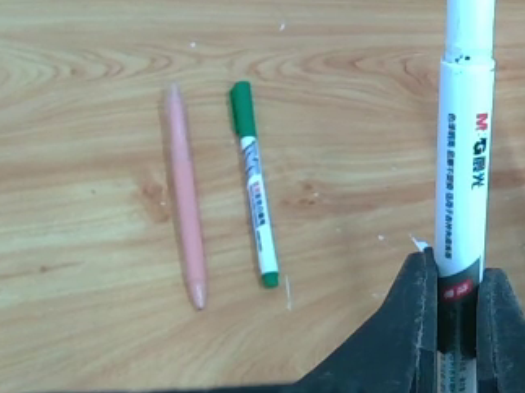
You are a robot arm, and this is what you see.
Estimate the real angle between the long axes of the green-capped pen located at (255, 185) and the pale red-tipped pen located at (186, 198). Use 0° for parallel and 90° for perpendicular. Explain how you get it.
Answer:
Ends: upper (238, 82); lower (272, 287)
Axis, lower to upper (right, down, forward): (-0.15, -0.90, 0.41)
Other ends: upper (172, 85); lower (200, 309)
Other axis, lower to upper: (-0.14, -0.93, 0.35)
Result: 4 deg
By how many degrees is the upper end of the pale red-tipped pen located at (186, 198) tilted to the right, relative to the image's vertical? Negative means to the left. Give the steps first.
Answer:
Ends: upper (172, 85); lower (200, 309)
Result: -7
